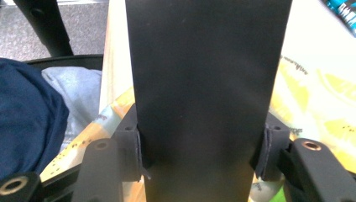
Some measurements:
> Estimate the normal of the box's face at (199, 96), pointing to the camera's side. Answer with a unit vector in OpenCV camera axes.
x=-0.04, y=0.40, z=-0.91
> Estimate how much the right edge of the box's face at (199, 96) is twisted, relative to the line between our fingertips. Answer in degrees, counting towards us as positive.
3
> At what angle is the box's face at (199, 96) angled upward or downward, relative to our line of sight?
22° down
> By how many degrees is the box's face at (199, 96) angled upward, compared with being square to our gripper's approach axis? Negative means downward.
-7
